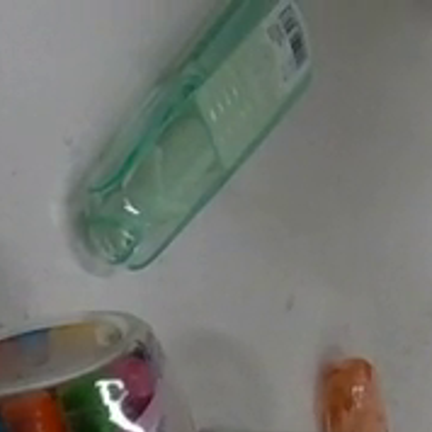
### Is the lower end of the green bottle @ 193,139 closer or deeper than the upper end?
Closer.

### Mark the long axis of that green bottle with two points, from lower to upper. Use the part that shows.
86,248 and 311,19

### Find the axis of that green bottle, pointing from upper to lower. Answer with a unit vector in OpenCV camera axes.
(-0.53, 0.55, -0.64)

